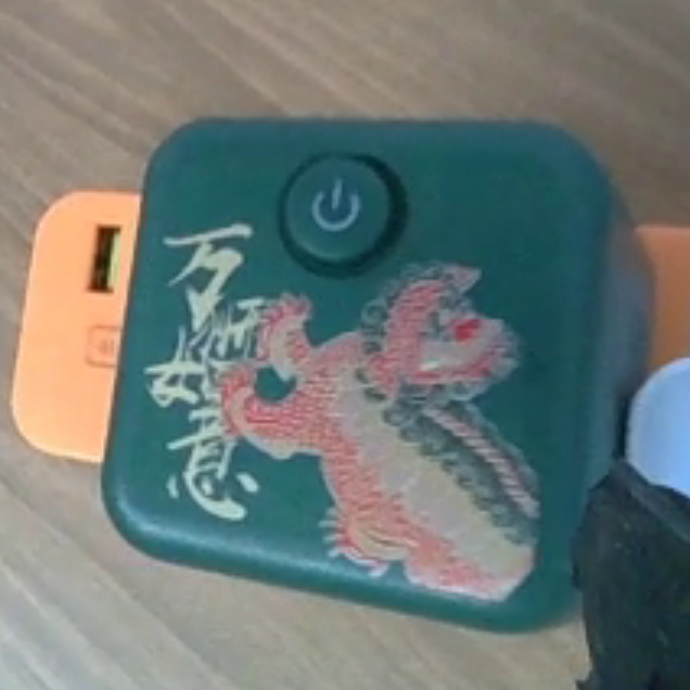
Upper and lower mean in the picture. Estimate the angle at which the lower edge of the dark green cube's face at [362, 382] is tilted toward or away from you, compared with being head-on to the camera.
6 degrees toward
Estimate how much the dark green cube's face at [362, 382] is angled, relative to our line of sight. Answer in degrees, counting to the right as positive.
-15
